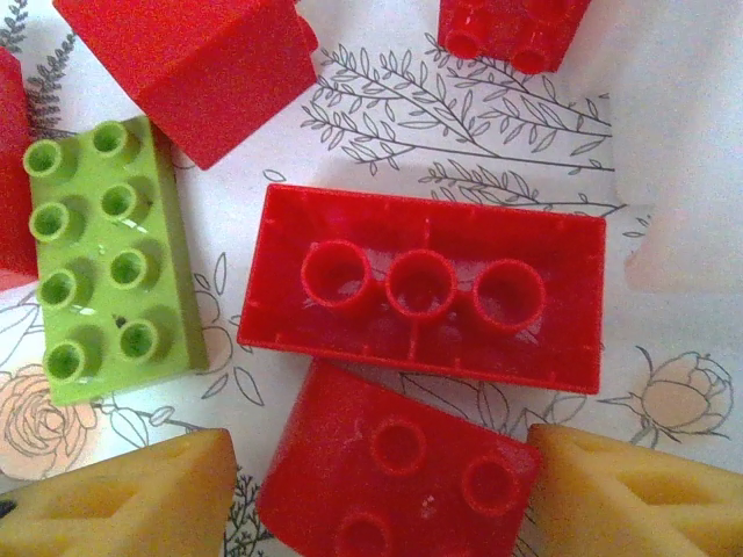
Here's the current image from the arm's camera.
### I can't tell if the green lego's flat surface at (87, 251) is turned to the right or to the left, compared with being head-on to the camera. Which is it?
left

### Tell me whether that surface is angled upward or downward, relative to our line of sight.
up

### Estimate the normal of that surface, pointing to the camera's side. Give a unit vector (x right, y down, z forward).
(-0.08, -0.20, -0.98)

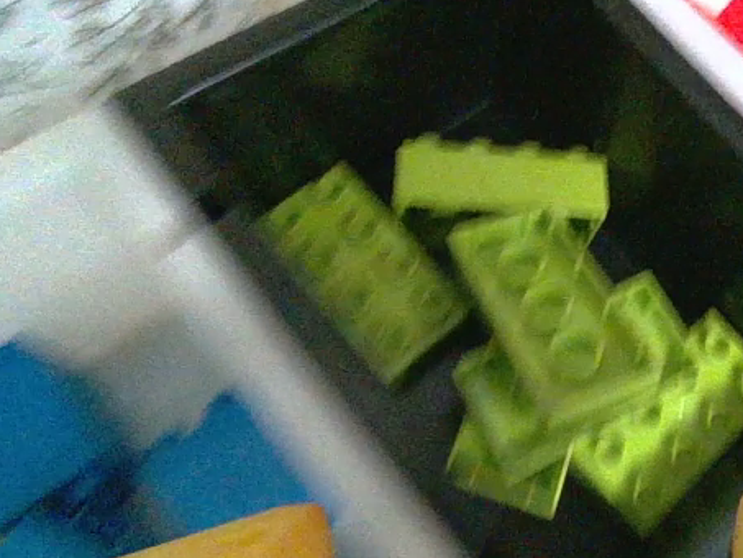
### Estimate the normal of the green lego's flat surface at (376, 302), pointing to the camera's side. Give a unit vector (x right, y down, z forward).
(0.02, -0.37, -0.93)

